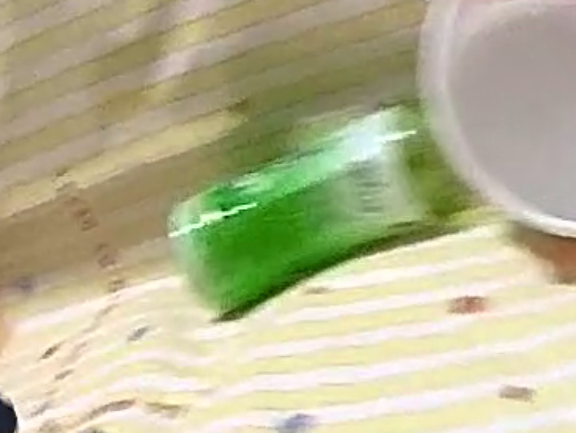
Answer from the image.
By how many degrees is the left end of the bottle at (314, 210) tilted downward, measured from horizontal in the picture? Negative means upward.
25
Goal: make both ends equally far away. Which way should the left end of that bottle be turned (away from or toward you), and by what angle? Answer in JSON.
{"turn": "toward", "degrees": 21}
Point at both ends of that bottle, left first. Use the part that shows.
(181, 274) and (450, 150)
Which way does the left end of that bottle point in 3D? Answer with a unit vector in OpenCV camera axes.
(-0.85, 0.36, 0.38)
